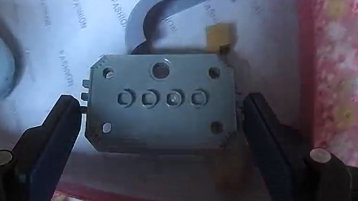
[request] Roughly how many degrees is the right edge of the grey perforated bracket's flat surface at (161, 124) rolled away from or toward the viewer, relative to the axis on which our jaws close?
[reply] toward the viewer by 4 deg
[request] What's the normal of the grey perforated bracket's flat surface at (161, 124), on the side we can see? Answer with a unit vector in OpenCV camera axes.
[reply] [-0.01, -0.20, -0.98]
